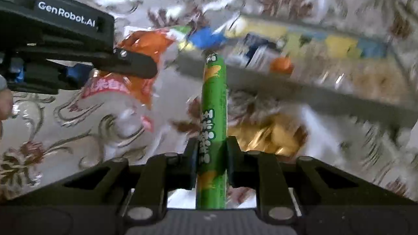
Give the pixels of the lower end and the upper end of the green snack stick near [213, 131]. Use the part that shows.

[210, 209] and [215, 53]

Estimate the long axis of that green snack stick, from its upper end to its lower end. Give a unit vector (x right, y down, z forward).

[-0.04, 0.83, -0.56]

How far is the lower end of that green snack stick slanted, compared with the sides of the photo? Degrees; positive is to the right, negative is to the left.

-2

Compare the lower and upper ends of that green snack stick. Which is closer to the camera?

lower

